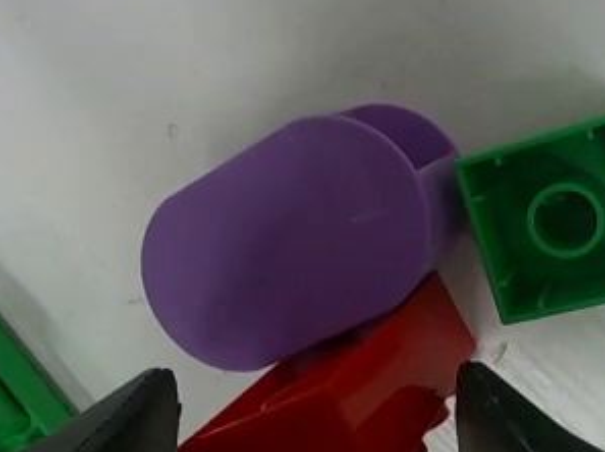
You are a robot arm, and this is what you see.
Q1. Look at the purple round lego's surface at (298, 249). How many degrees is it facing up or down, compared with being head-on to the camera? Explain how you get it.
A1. Normal (right, down, forward): [-0.42, 0.07, -0.90]
Result: Down by 6°.

